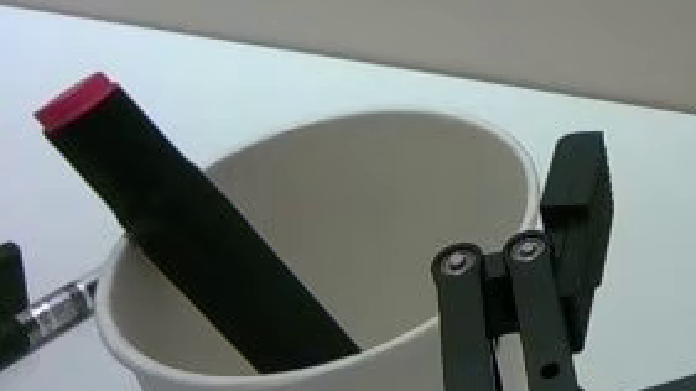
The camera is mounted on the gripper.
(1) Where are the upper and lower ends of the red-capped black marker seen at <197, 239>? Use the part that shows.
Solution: <61, 93> and <328, 380>
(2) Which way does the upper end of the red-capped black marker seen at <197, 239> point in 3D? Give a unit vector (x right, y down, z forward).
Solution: x=-0.61, y=-0.73, z=-0.30
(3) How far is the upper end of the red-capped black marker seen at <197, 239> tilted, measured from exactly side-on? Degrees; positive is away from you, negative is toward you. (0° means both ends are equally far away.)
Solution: -15
